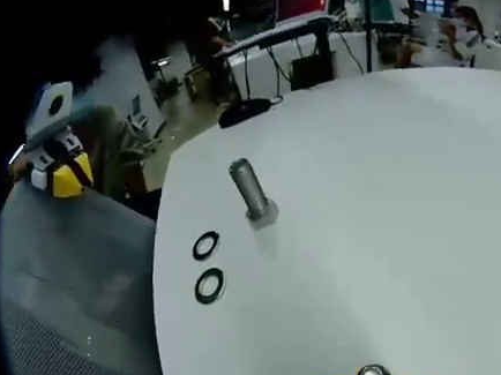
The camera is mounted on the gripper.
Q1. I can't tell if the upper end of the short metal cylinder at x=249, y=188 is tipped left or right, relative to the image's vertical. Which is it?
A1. Left.

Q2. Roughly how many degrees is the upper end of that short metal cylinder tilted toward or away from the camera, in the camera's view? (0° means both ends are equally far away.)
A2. 33° toward.

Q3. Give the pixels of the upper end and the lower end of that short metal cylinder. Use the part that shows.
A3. x=237, y=160 and x=263, y=217

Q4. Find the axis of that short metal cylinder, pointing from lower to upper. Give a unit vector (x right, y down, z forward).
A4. (-0.37, -0.76, -0.53)

